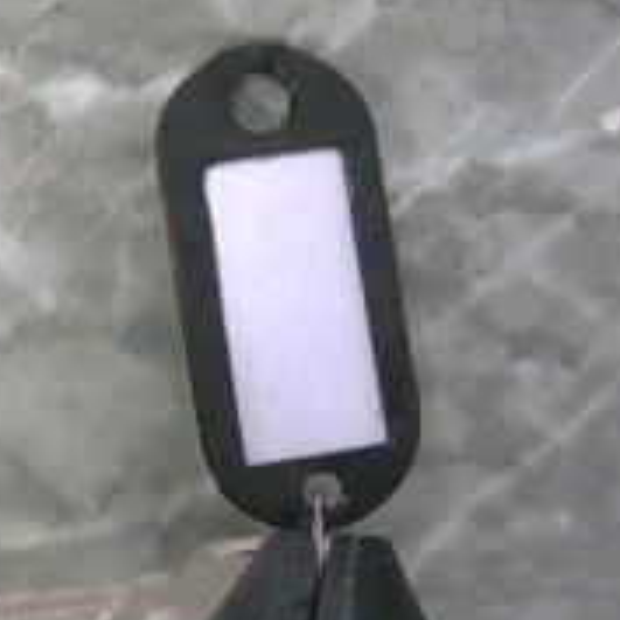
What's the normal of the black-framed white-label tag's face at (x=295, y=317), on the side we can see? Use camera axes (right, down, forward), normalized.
(0.13, 0.05, -0.99)
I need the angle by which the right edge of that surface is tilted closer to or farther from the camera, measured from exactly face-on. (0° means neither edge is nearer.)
farther from the camera by 7°
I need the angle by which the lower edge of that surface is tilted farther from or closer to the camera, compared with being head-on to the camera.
farther from the camera by 3°
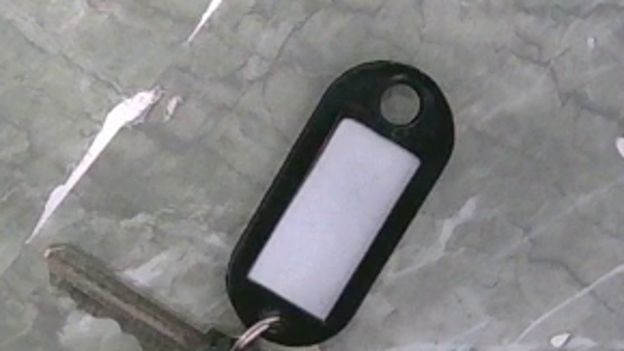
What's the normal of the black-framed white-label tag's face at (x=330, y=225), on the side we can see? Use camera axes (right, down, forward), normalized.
(0.15, 0.13, -0.98)
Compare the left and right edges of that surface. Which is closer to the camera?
the left edge
